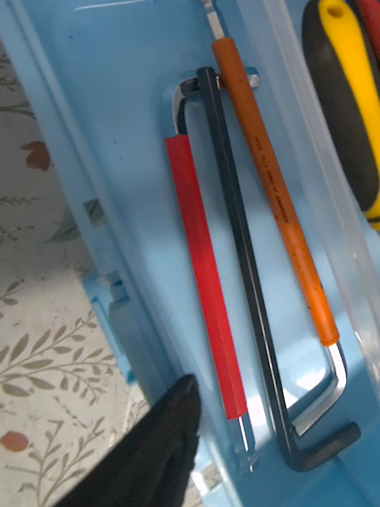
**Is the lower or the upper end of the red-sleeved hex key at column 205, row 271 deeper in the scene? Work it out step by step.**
Ends: upper column 165, row 91; lower column 250, row 470
Axis, lower to upper (right, down, forward): [-0.24, -0.96, -0.16]
Result: Lower.

